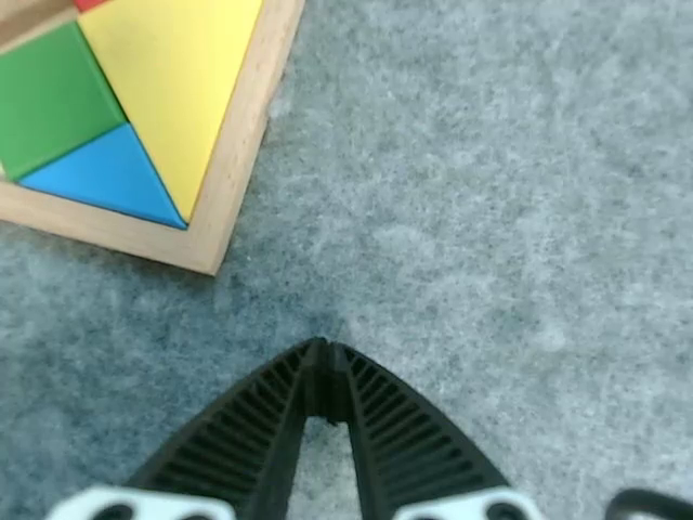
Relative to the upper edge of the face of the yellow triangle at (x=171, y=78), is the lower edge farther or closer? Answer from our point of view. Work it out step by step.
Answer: Normal (right, down, forward): (0.02, -0.14, -0.99)
Result: closer
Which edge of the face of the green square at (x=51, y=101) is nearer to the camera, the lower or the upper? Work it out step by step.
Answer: Normal (right, down, forward): (0.00, -0.14, -0.99)
Result: lower
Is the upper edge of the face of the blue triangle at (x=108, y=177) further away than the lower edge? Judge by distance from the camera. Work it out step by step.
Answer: Normal (right, down, forward): (-0.01, -0.15, -0.99)
Result: yes
